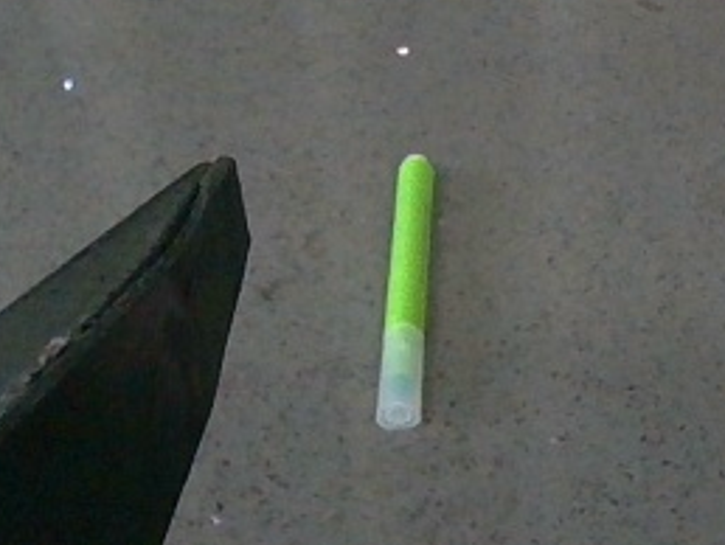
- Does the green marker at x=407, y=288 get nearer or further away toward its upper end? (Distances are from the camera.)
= Further away.
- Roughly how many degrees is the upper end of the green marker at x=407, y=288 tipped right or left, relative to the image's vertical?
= 4° right.
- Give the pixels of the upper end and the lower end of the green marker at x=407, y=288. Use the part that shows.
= x=417, y=155 and x=396, y=428
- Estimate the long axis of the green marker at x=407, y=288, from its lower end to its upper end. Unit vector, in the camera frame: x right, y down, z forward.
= (0.07, -0.75, 0.65)
